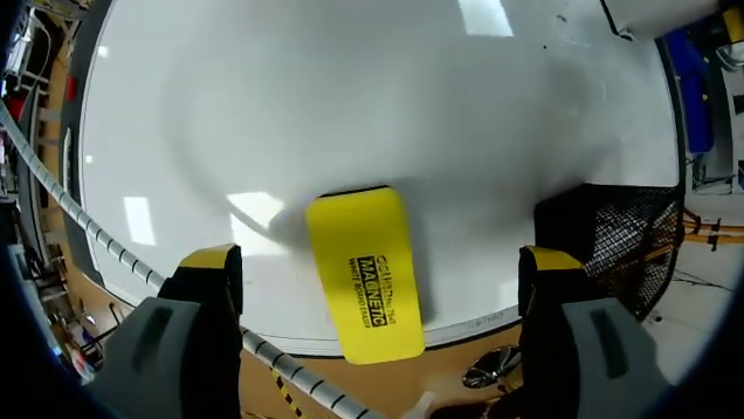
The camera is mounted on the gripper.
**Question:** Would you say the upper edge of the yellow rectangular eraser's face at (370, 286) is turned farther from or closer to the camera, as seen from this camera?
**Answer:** Closer to the camera.

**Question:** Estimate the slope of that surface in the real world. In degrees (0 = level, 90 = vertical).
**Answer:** 2 degrees.

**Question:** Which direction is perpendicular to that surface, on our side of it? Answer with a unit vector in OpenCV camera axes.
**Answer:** [0.00, 0.16, -0.99]

